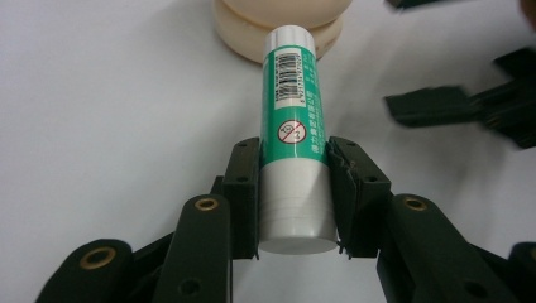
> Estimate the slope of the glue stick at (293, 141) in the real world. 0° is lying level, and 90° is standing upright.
1°.
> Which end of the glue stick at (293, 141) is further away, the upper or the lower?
Upper.
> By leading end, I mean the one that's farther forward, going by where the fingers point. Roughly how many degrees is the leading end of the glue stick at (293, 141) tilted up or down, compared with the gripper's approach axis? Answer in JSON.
{"direction": "up", "degrees": 44}
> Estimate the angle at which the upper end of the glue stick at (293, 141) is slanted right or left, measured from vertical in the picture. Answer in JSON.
{"direction": "left", "degrees": 3}
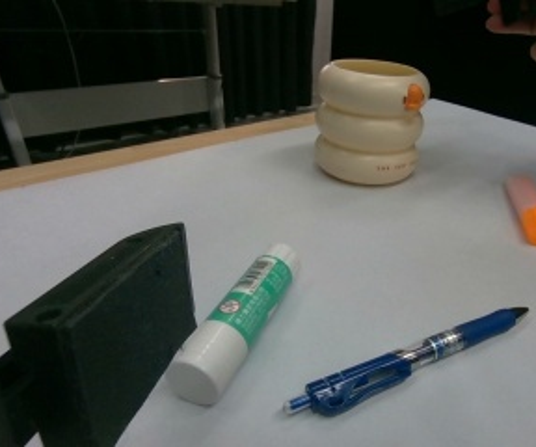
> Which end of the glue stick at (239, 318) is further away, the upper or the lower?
Upper.
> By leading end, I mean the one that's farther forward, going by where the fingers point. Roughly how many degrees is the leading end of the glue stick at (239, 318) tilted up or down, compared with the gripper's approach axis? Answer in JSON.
{"direction": "up", "degrees": 13}
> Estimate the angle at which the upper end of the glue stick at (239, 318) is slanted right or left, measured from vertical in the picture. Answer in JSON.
{"direction": "right", "degrees": 35}
